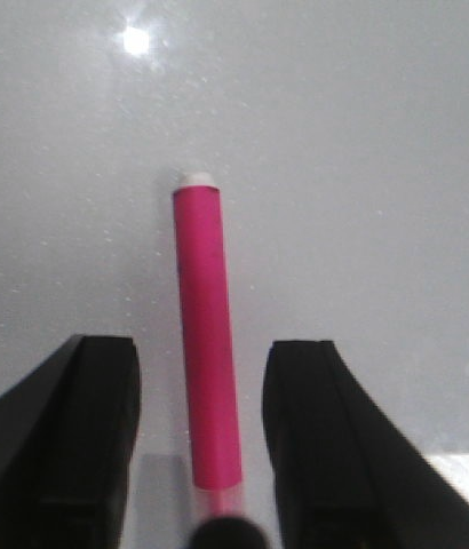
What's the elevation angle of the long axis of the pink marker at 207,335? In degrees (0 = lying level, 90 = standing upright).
4°
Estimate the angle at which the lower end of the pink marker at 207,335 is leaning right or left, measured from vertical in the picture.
right by 4°
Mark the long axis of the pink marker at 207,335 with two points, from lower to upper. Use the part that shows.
218,514 and 197,173
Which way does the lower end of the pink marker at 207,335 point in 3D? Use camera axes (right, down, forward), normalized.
x=0.06, y=1.00, z=-0.02
